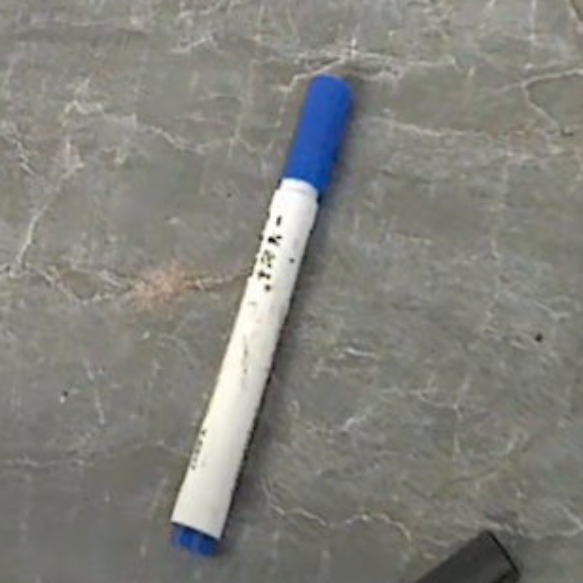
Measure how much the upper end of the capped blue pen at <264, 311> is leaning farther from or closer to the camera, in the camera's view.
16° farther.
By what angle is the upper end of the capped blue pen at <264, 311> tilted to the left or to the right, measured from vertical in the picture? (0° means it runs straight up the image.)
17° right.
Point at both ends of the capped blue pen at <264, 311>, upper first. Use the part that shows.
<338, 75> and <189, 549>
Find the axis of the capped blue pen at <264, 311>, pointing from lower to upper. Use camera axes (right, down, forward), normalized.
(0.30, -0.91, 0.28)
